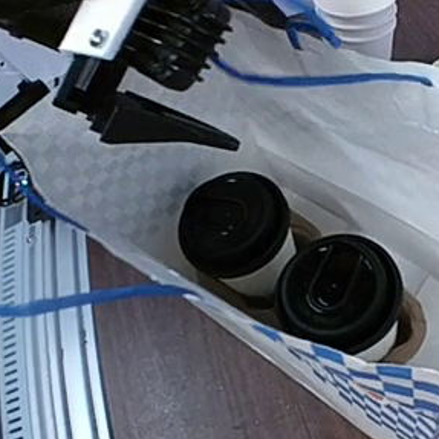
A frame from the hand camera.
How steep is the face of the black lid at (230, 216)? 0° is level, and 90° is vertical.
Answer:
8°
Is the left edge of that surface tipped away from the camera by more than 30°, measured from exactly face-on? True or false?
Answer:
False
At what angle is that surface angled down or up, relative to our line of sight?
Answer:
30° up
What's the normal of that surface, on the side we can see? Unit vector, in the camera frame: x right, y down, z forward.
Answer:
[-0.29, -0.47, -0.83]
